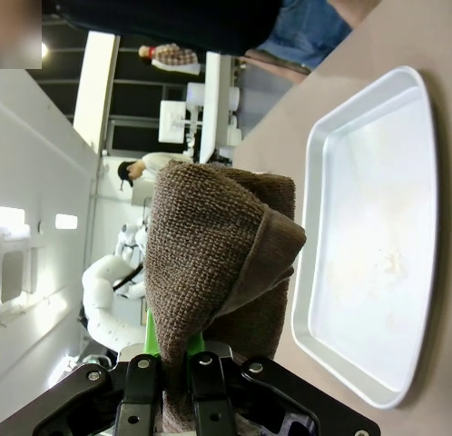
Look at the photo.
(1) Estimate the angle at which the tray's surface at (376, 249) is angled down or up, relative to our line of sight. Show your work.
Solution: Normal (right, down, forward): (-0.98, -0.09, -0.20)
Result: Up by 6 degrees
